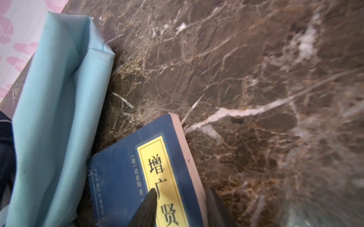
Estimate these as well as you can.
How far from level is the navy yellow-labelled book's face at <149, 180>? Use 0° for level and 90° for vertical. 0 deg
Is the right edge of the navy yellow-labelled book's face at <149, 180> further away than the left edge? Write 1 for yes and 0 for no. 0
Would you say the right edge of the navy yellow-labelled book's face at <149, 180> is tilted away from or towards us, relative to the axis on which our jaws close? Towards us
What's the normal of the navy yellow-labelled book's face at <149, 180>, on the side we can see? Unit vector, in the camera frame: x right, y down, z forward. (-0.43, -0.08, -0.90)
